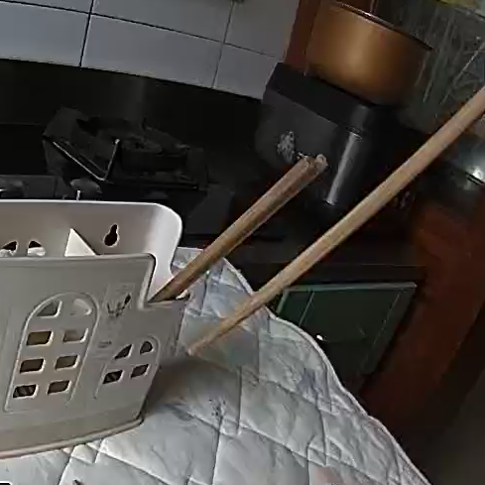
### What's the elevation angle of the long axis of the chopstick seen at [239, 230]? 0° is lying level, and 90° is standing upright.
62°.

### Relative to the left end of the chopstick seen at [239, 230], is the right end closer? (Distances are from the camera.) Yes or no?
Yes.

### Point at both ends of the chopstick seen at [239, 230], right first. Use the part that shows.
[322, 154] and [153, 305]

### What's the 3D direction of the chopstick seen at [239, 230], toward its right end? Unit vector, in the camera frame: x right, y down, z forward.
(0.65, -0.55, -0.52)

